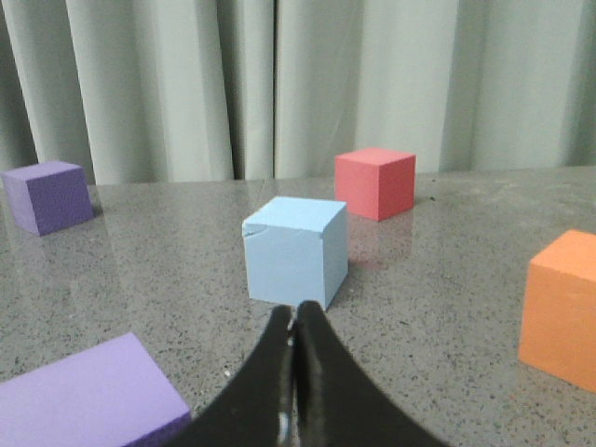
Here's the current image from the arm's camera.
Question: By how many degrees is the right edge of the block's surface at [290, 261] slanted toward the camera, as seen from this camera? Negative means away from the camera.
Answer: 24

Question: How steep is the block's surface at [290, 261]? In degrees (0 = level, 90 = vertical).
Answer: 89 degrees

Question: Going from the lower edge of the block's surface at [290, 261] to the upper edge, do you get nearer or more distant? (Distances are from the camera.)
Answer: nearer

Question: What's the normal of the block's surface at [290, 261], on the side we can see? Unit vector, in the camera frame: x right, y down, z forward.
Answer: x=-0.36, y=0.34, z=-0.87

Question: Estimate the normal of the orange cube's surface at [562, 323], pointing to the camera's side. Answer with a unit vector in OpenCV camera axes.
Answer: x=-0.74, y=0.25, z=-0.63

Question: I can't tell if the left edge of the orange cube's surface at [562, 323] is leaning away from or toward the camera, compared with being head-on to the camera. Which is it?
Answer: away from the camera

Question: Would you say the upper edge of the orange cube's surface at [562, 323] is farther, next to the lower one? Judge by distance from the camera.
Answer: no

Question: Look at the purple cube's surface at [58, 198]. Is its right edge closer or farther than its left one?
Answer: farther

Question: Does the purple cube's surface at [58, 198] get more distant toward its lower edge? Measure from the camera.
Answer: yes

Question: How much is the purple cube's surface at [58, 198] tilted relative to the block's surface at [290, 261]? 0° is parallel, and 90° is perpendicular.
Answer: 74 degrees

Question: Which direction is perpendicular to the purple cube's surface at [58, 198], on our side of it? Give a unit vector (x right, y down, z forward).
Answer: x=0.80, y=0.16, z=-0.58

